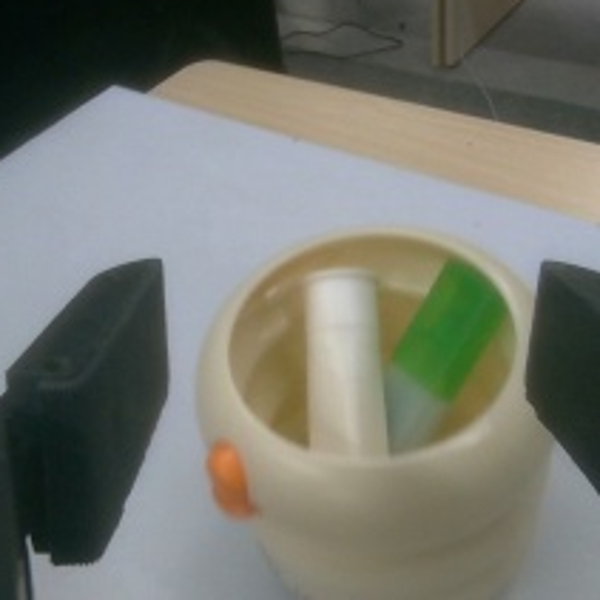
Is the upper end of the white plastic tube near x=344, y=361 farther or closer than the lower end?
farther
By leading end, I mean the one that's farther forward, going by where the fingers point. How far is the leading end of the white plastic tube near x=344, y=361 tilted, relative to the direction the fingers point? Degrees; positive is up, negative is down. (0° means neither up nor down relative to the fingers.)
40
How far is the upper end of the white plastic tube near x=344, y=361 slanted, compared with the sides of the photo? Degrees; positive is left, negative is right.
4
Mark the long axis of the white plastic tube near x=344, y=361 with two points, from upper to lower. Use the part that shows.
x=338, y=269 and x=350, y=458
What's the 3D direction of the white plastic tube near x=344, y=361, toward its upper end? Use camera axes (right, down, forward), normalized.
(-0.02, -0.88, 0.48)
